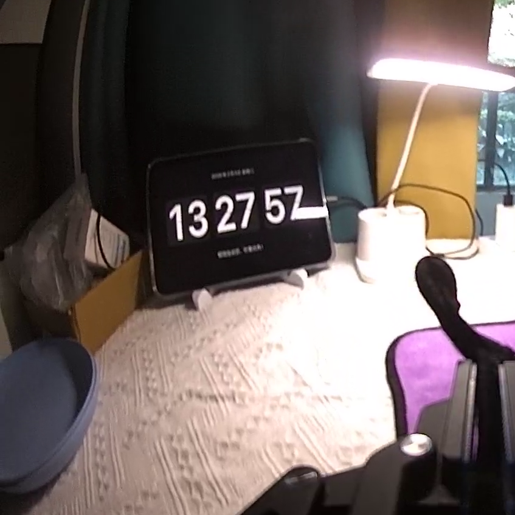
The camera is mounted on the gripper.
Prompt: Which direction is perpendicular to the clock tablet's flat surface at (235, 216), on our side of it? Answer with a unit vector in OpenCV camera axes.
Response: (0.02, -0.17, -0.99)

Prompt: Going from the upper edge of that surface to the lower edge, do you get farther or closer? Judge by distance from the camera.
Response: closer

